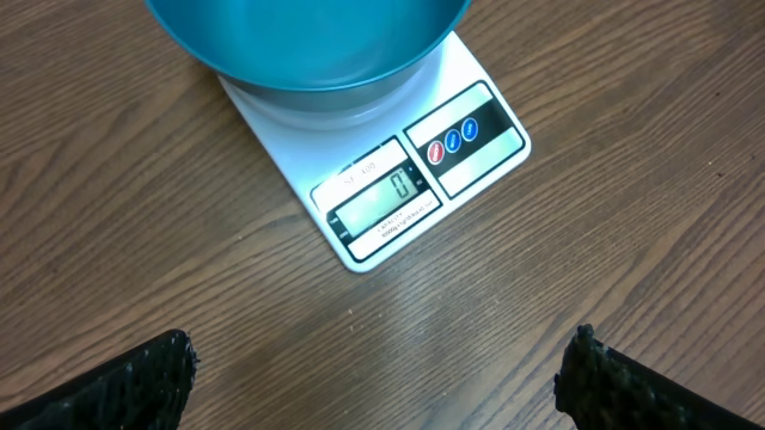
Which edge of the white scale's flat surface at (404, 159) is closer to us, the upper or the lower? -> Lower
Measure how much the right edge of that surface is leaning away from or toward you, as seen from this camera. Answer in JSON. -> {"direction": "away", "degrees": 11}
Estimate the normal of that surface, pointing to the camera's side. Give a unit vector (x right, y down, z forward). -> [0.12, -0.08, -0.99]
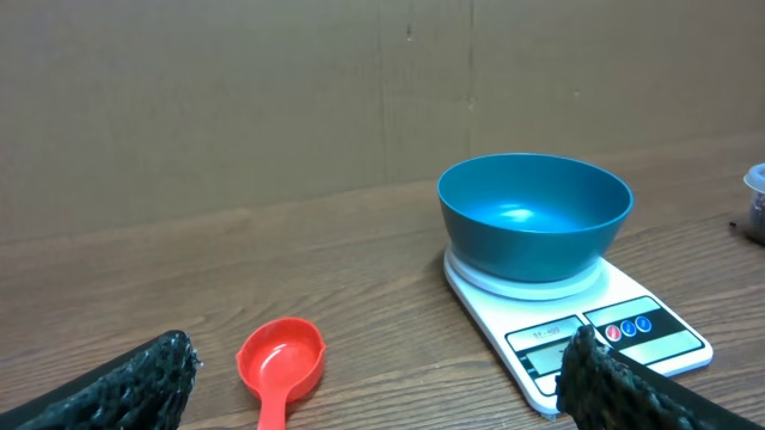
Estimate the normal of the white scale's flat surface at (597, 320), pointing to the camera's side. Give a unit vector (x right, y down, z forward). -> [-0.04, -0.82, -0.57]
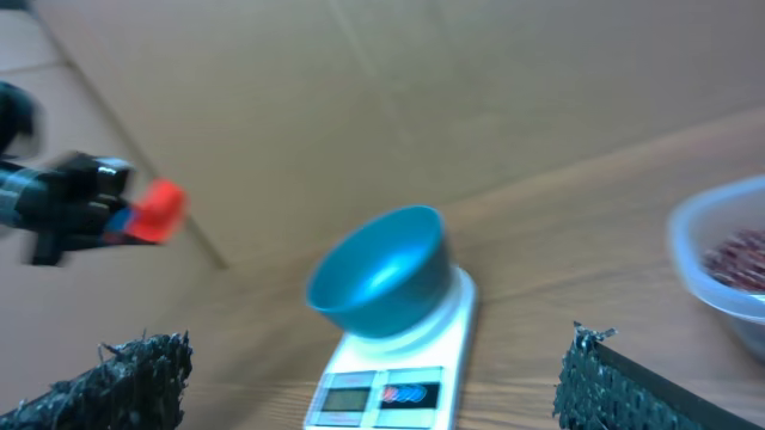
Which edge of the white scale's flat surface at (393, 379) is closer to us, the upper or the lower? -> Lower
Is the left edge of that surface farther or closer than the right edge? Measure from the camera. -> Farther
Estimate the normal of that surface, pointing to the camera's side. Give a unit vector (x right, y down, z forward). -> [-0.52, -0.74, -0.43]
